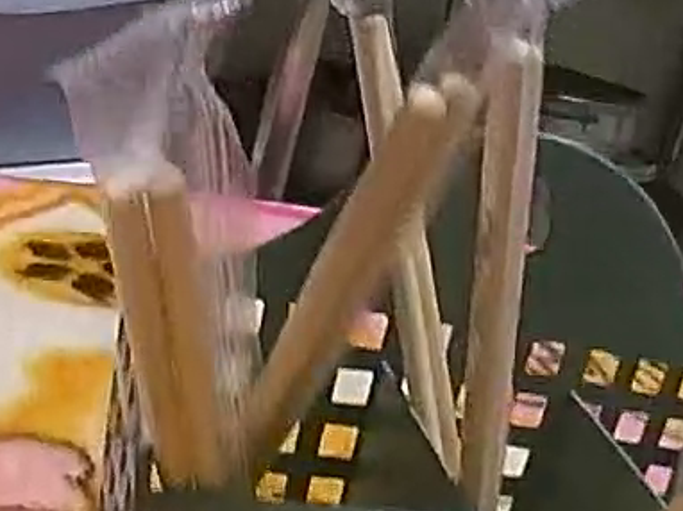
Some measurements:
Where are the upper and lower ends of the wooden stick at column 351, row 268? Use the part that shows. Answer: column 460, row 77 and column 244, row 462
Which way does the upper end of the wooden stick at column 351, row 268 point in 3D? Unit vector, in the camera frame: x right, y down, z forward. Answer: x=0.38, y=-0.71, z=-0.59
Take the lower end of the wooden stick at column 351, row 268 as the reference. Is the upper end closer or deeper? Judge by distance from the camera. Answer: Closer.
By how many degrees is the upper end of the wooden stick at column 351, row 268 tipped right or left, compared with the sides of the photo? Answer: Right by 29 degrees.
